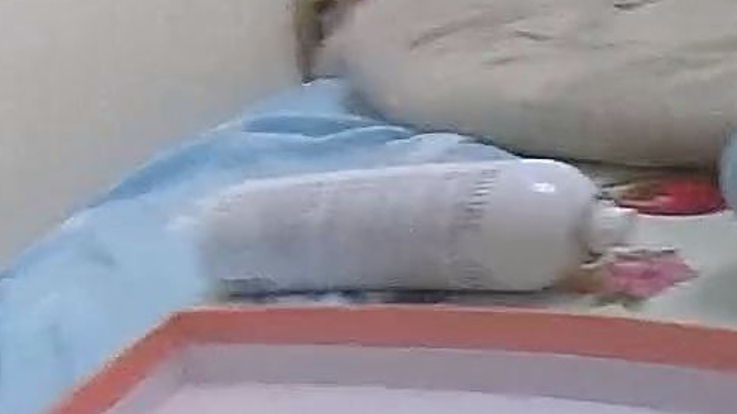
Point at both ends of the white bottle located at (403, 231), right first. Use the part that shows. (620, 234) and (190, 246)
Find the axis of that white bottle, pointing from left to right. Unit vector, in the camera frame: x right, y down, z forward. [0.81, 0.03, -0.58]
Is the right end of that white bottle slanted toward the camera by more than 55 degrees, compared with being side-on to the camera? Nope.
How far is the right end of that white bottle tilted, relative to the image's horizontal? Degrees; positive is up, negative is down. 2
